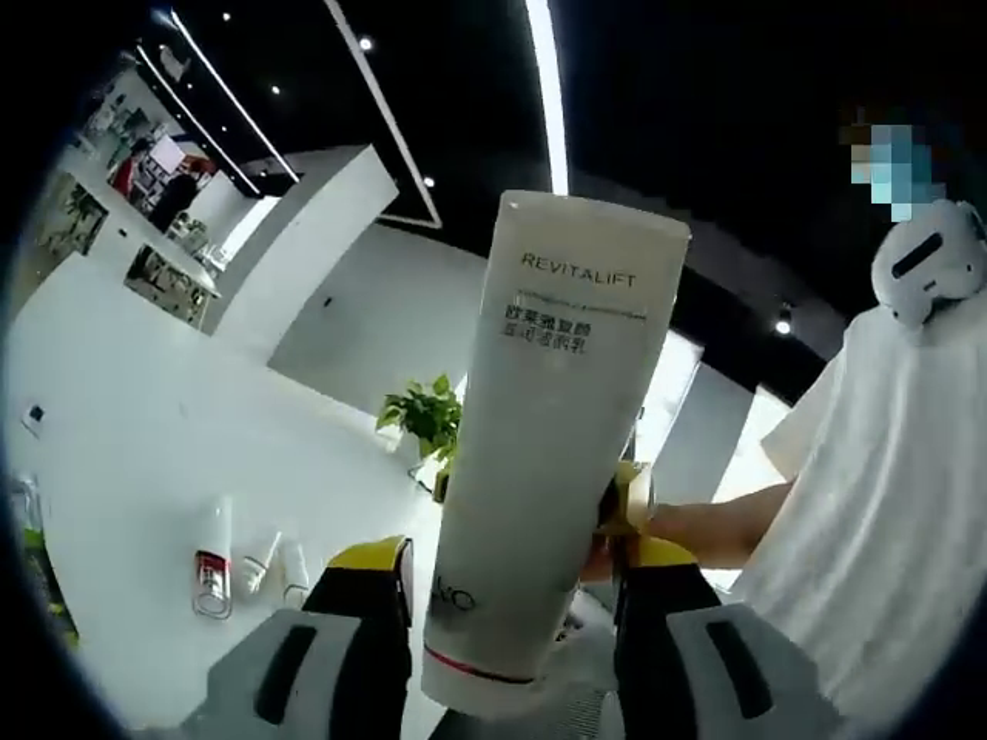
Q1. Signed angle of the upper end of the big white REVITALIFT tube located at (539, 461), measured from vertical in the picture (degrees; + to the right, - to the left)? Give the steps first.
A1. Ends: upper (583, 197); lower (475, 714)
Result: 12

